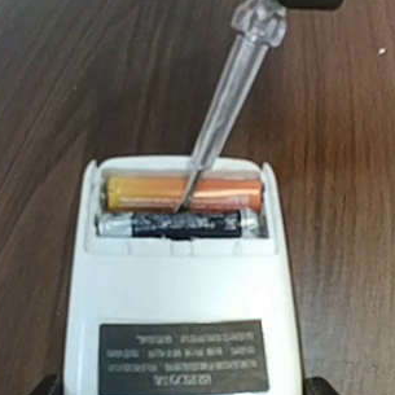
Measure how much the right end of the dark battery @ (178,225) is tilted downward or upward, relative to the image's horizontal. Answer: 0 degrees.
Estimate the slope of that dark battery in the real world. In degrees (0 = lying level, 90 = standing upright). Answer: 17 degrees.
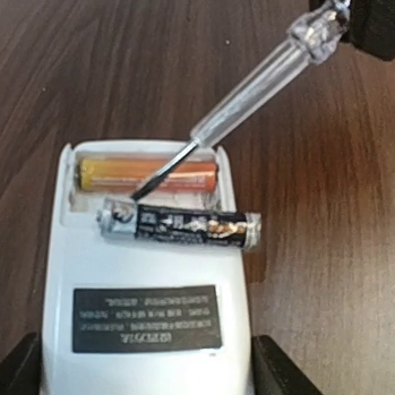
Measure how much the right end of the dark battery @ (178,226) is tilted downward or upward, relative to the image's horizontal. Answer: Down by 5 degrees.
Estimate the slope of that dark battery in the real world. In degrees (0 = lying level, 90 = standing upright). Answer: 11 degrees.
